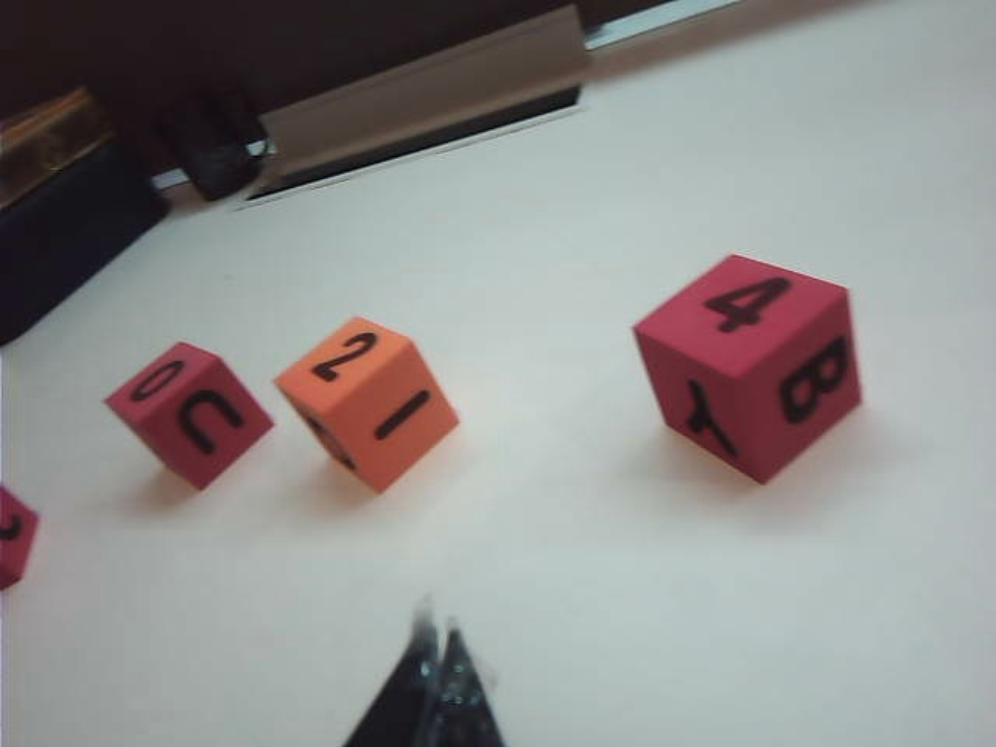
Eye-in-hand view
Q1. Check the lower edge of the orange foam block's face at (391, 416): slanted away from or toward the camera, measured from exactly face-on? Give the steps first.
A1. Normal (right, down, forward): x=0.61, y=0.25, z=-0.75
Result: Away.

